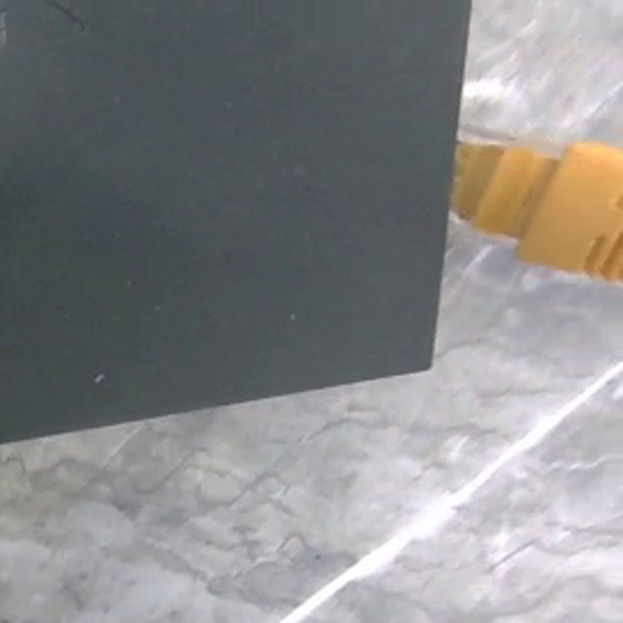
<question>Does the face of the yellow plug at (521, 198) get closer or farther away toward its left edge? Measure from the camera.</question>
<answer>Farther away</answer>
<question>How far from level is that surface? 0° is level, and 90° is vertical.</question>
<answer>51°</answer>
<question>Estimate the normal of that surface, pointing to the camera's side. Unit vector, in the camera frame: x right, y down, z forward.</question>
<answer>[-0.45, 0.18, -0.88]</answer>
